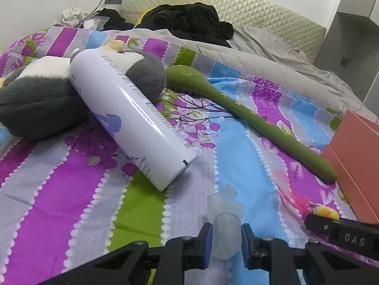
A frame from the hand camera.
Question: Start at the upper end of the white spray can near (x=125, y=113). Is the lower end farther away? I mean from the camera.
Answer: No

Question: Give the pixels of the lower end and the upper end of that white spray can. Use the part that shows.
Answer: (x=180, y=174) and (x=76, y=52)

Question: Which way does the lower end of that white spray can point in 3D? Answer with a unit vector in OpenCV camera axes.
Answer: [0.68, 0.72, -0.15]

